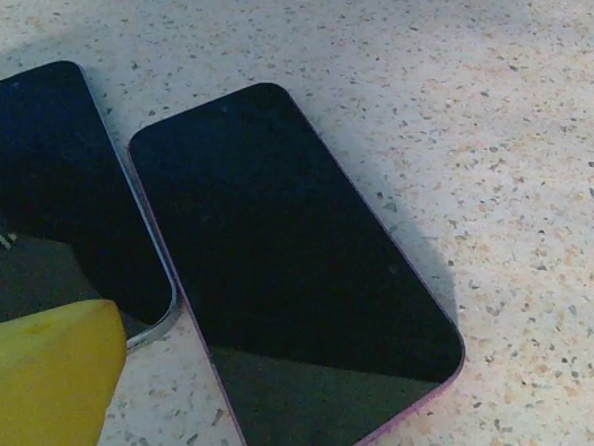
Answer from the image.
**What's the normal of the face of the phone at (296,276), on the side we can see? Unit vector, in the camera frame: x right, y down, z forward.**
(-0.08, -0.53, -0.84)

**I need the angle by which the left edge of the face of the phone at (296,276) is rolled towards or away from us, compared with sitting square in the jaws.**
towards by 3 degrees

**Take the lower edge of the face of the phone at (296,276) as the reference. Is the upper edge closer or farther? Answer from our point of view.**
farther

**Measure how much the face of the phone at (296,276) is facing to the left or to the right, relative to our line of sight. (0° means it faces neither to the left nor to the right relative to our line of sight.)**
left by 5 degrees

